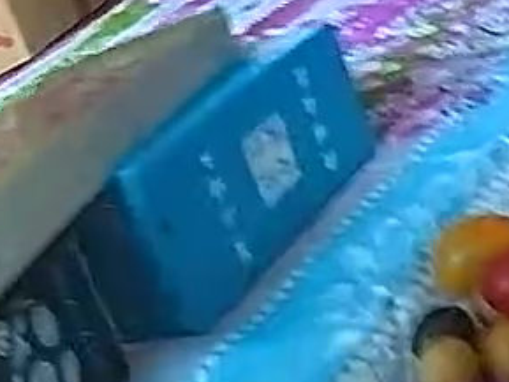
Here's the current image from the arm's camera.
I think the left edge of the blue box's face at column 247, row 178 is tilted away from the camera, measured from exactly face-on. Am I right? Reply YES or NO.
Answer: NO
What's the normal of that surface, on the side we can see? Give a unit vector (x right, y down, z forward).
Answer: (0.77, -0.15, -0.62)
